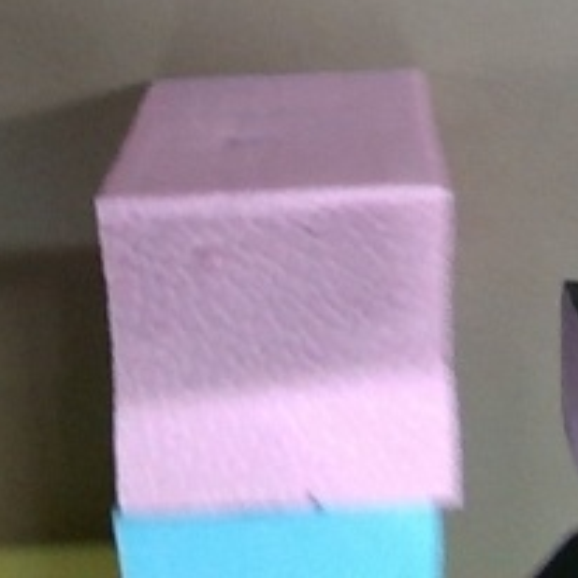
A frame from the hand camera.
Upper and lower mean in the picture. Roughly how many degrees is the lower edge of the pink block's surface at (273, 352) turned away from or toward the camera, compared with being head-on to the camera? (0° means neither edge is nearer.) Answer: Away by 33 degrees.
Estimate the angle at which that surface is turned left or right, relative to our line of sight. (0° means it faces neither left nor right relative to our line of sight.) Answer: Right by 2 degrees.
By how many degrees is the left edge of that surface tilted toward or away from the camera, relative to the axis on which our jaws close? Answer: Toward by 3 degrees.
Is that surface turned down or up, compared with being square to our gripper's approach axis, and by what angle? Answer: Down by 4 degrees.
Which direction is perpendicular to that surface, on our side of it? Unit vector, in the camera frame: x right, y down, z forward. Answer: (0.04, 0.49, -0.87)
